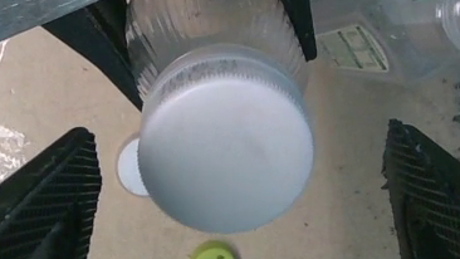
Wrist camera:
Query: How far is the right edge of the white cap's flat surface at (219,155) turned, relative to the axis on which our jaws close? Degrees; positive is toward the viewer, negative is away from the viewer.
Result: -4
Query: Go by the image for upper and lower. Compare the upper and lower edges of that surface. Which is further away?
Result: Lower
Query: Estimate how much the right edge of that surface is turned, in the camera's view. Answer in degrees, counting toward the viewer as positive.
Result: -2
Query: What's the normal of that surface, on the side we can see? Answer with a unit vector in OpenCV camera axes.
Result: [0.05, 0.43, -0.90]
